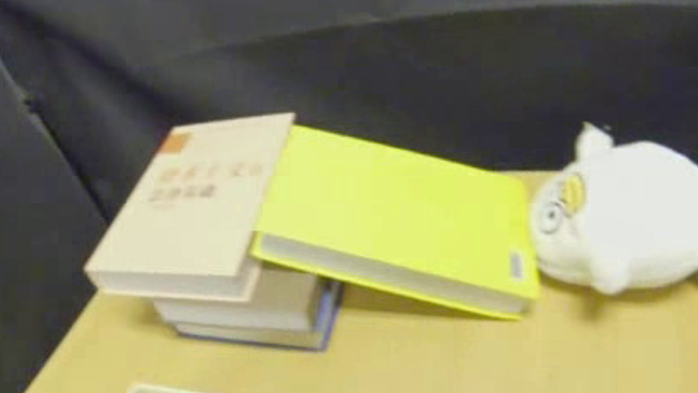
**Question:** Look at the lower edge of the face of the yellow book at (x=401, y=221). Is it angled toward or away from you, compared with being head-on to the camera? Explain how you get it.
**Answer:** Normal (right, down, forward): (0.22, -0.67, -0.71)
Result: Toward.

